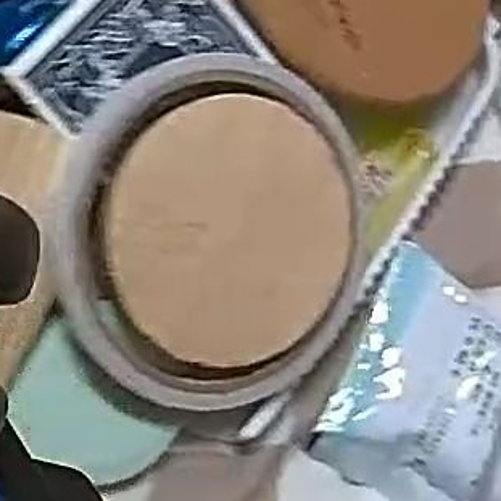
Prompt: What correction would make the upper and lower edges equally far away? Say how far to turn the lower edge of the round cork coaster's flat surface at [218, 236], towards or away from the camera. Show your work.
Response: Normal (right, down, forward): x=0.36, y=0.06, z=-0.93
Result: turn it 2° towards the camera

